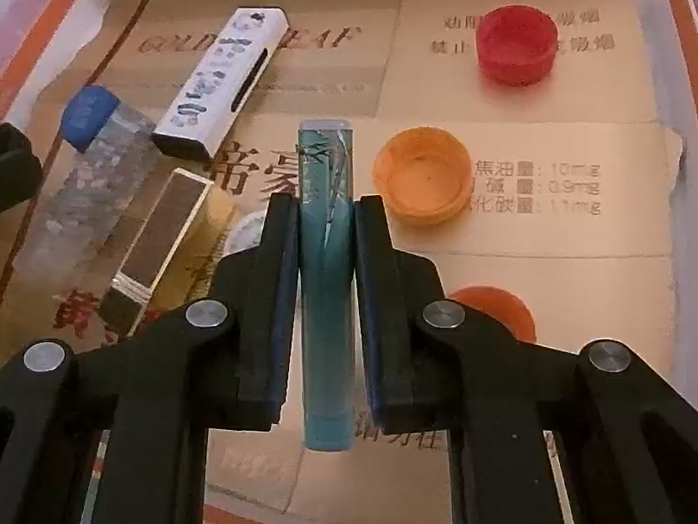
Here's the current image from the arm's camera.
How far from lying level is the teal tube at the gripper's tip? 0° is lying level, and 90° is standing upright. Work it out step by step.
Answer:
Ends: lower <328, 451>; upper <327, 120>
Axis, upper to lower (right, down, forward): [0.01, 1.00, 0.01]
Up: [-0.24, -0.34, -0.91]
Result: 21 deg
